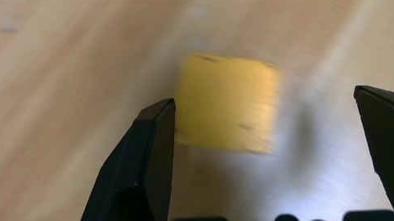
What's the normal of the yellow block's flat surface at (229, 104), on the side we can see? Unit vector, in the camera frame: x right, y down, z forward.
[-0.09, -0.09, -0.99]
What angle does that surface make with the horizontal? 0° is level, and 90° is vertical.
3°
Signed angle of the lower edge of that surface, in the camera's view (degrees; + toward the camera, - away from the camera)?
6
